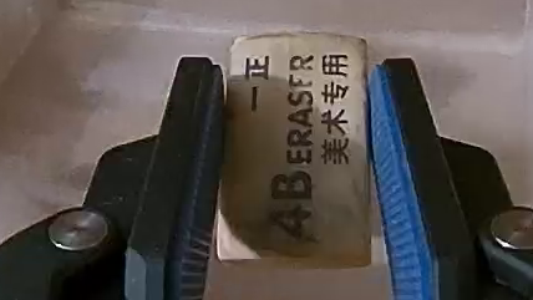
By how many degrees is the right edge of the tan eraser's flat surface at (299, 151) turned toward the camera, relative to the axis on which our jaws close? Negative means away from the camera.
-4
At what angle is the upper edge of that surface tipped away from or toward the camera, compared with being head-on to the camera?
Away from the camera by 27°.
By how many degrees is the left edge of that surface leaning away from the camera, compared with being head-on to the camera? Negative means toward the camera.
-6
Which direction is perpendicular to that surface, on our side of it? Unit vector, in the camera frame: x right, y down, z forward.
x=0.06, y=-0.45, z=-0.89
